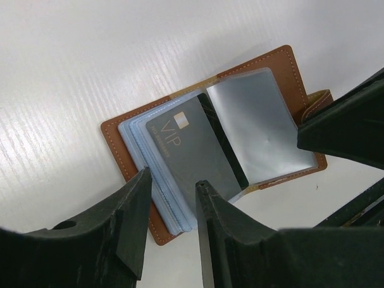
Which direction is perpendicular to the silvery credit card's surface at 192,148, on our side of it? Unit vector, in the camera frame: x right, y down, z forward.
[0.35, -0.02, -0.93]
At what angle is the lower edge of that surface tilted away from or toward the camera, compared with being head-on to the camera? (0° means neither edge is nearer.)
0°.
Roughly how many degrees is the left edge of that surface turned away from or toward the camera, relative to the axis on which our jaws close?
Toward by 19°.
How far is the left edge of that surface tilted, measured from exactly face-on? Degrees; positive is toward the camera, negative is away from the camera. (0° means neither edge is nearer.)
21
